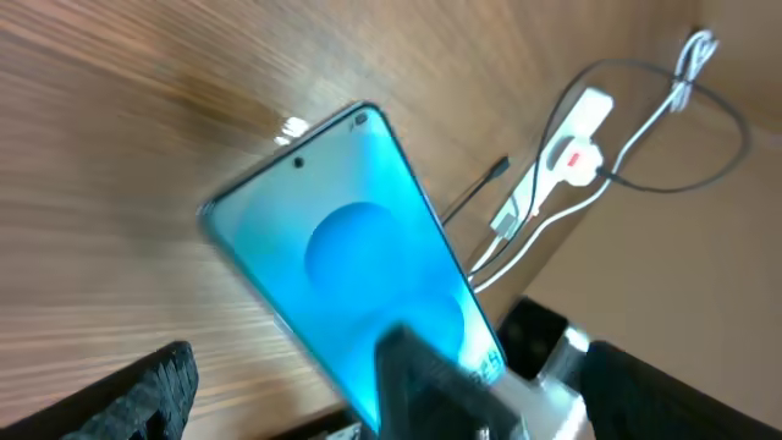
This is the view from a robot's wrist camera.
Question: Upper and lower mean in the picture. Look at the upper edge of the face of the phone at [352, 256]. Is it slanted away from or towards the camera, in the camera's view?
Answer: towards

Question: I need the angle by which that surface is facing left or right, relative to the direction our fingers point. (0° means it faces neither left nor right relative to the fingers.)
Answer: right by 31 degrees

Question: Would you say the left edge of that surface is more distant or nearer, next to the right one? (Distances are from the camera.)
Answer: nearer

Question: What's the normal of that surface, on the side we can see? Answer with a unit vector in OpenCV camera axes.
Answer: (0.50, 0.21, -0.84)

